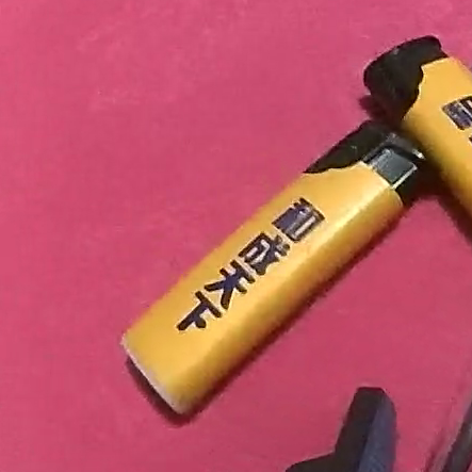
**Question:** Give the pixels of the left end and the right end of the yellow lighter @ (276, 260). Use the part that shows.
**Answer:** (148, 384) and (410, 140)

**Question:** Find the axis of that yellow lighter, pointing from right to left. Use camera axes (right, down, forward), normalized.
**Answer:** [-0.74, 0.65, -0.15]

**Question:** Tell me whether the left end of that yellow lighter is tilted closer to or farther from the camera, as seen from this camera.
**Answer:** Closer to the camera.

